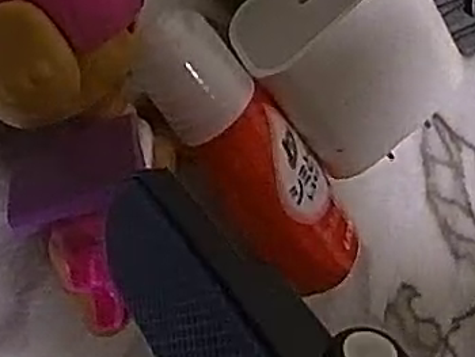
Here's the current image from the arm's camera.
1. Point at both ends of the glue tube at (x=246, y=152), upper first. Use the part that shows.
(x=147, y=25) and (x=338, y=283)
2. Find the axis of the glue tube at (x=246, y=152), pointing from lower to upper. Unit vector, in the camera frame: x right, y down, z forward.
x=-0.57, y=-0.70, z=-0.43
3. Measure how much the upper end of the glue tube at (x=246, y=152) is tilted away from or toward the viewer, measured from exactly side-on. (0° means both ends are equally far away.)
Toward by 25 deg.
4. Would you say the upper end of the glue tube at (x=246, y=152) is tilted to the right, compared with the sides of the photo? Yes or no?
No.
